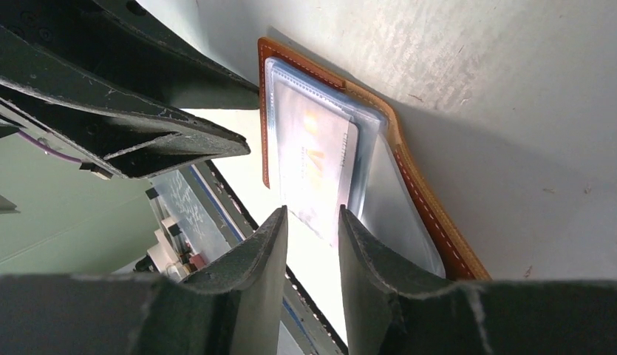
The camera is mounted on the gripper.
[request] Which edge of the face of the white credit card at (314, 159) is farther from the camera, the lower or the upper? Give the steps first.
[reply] Normal (right, down, forward): (-0.75, 0.42, -0.51)
Result: The lower edge
